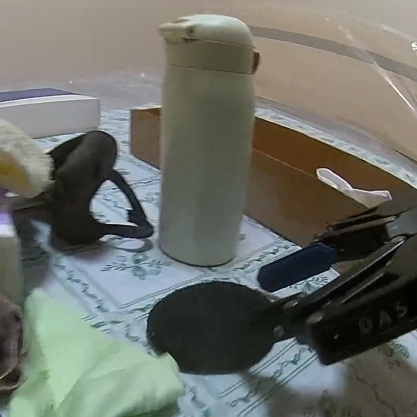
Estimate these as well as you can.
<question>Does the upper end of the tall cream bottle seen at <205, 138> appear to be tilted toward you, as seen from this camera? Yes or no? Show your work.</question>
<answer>Ends: upper <204, 13>; lower <194, 266>
Axis, lower to upper (right, down, forward): x=0.11, y=-0.93, z=-0.36
Result: Yes.</answer>
